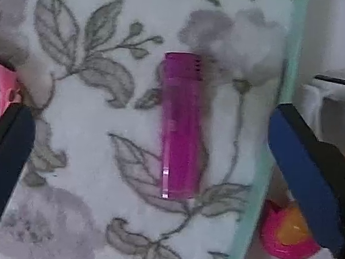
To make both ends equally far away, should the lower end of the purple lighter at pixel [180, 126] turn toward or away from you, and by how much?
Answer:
Turn it 1° toward me
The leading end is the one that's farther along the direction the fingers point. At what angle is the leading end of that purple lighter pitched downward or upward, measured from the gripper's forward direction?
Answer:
57° upward
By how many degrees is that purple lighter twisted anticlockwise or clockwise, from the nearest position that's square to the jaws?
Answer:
1° clockwise
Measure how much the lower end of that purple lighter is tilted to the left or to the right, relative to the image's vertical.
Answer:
1° to the left
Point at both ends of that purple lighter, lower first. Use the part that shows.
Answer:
[179, 198] and [180, 52]
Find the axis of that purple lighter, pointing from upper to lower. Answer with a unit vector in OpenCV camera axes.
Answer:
(-0.01, 1.00, 0.02)
